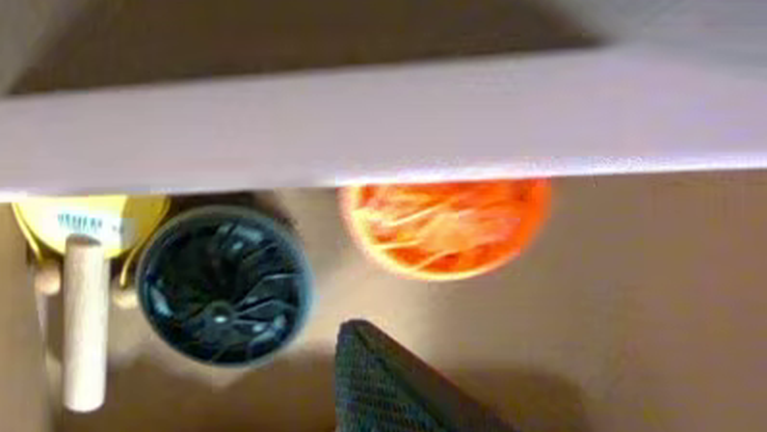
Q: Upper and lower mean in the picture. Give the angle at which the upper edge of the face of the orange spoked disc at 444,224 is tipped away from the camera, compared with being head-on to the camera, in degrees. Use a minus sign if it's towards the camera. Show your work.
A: Normal (right, down, forward): (0.17, 0.29, -0.94)
Result: -18
